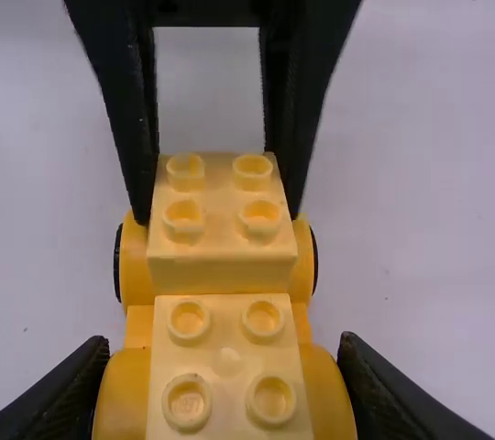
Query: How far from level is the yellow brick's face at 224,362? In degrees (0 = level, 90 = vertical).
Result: 2°.
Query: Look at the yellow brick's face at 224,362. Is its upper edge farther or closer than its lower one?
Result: Farther.
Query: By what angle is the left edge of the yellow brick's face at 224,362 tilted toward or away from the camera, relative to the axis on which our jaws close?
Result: Toward the camera by 2°.
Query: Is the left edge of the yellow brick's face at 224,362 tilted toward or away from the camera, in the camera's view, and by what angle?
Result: Toward the camera by 2°.
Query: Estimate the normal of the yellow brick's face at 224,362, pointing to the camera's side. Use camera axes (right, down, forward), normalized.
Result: x=0.08, y=-0.63, z=-0.77
